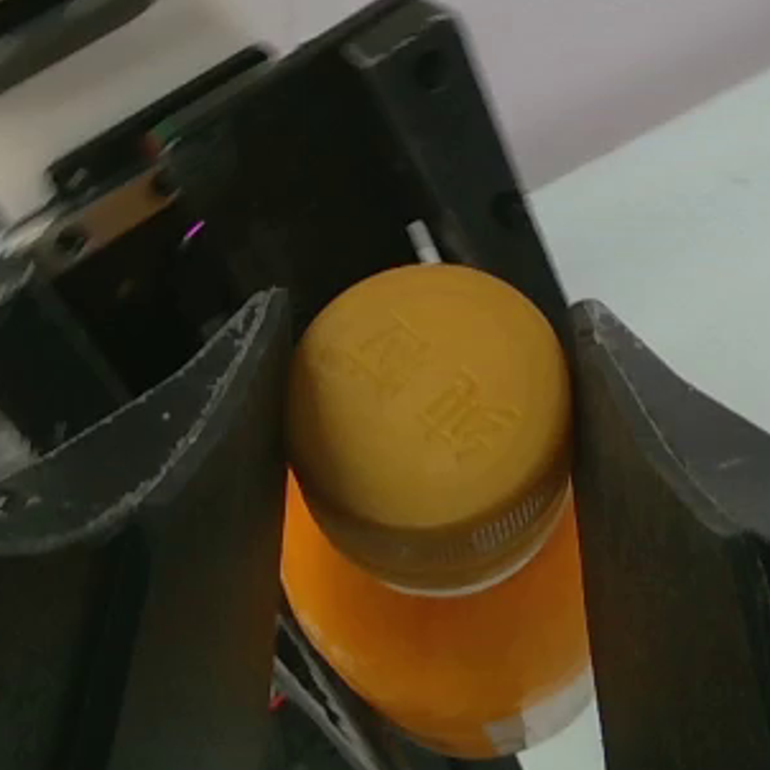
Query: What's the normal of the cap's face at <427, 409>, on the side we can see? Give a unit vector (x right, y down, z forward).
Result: (-0.15, -0.38, -0.91)
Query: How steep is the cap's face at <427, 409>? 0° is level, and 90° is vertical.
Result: 21 deg
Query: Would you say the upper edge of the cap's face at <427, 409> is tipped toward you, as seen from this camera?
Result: no
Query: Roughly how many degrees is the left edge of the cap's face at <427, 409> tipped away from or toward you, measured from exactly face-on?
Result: 7 deg away from me
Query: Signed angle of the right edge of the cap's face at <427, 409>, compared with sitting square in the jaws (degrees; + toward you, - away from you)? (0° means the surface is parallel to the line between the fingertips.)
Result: 5
